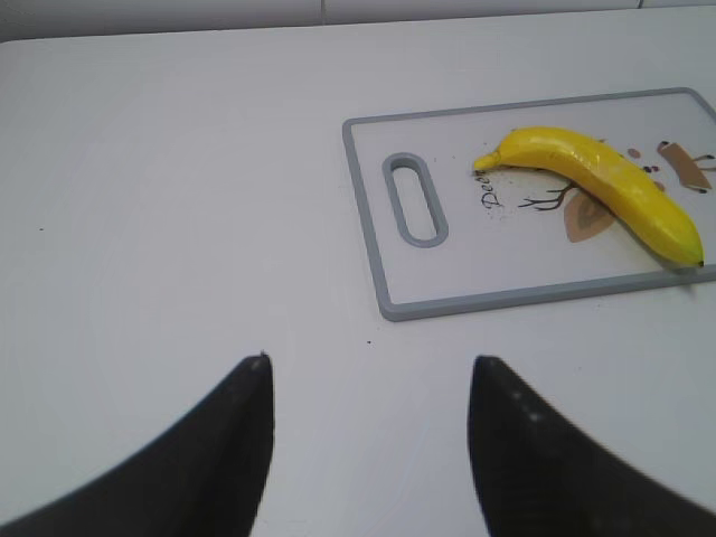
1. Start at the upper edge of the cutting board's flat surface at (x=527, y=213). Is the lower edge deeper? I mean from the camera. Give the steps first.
Normal (right, down, forward): [0.01, -0.61, -0.79]
Result: no
